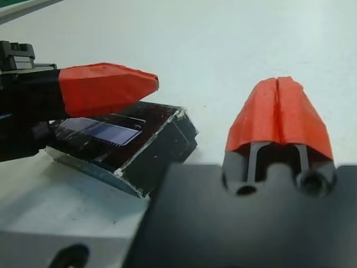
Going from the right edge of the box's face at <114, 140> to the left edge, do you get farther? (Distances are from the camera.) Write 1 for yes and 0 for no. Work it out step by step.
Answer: Normal (right, down, forward): [-0.42, -0.68, -0.61]
Result: 1
